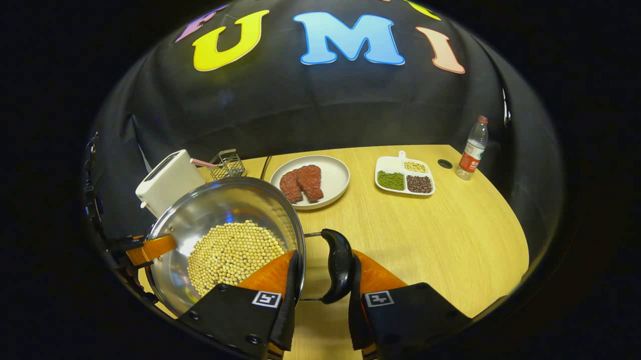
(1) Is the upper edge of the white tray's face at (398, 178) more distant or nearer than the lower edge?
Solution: more distant
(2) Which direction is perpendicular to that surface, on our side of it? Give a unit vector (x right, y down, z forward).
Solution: (-0.13, -0.74, -0.66)
